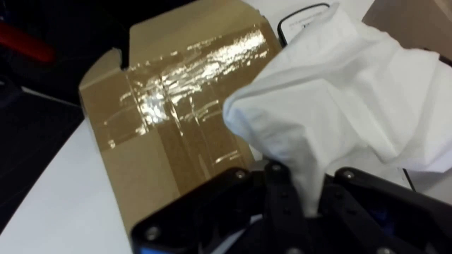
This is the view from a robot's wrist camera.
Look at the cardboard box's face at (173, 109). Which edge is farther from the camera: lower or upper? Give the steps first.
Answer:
Normal (right, down, forward): (-0.01, -0.19, -0.98)
Result: the upper edge
